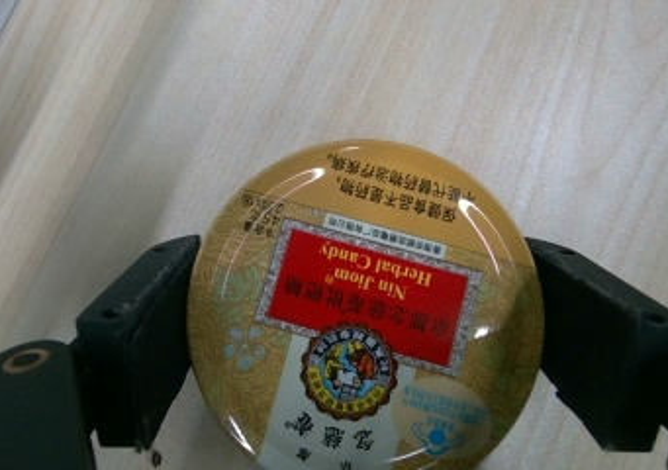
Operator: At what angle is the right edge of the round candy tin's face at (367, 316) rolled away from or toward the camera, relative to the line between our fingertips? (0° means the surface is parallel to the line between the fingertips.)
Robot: 0 deg
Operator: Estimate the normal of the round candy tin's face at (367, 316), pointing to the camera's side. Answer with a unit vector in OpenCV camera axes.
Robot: (0.04, -0.11, -0.99)
